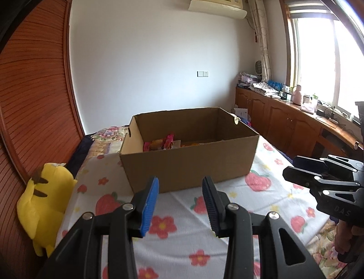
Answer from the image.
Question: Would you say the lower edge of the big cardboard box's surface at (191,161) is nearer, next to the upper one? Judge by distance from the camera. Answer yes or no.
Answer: no

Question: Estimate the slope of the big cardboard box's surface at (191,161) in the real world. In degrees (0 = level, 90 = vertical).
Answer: 89 deg

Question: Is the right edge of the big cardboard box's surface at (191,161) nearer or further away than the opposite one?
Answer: further away

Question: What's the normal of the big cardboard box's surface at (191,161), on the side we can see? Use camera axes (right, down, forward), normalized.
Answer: [0.21, 0.49, -0.85]

